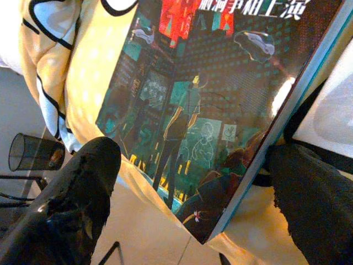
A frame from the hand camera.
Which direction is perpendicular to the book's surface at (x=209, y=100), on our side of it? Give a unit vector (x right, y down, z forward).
(-0.72, -0.05, -0.70)

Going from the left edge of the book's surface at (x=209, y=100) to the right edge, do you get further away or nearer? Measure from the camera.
nearer

